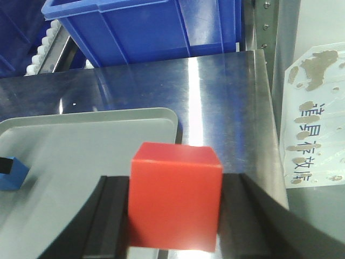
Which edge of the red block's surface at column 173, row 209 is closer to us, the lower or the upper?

the upper edge

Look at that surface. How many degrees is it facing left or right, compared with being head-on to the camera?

1 degree right

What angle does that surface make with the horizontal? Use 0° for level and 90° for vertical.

54 degrees

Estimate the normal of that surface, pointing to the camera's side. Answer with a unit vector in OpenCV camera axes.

x=0.01, y=0.18, z=-0.98

